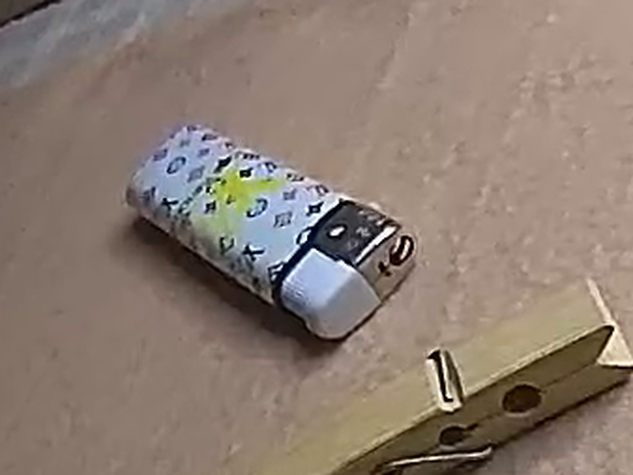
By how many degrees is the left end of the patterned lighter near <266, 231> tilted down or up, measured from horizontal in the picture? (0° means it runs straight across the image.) 31 deg up
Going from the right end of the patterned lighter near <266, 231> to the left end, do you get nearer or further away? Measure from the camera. Further away
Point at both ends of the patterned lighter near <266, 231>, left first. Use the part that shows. <143, 159> and <388, 306>
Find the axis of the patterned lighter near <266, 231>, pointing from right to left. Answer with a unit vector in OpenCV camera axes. [-0.54, -0.33, 0.78]
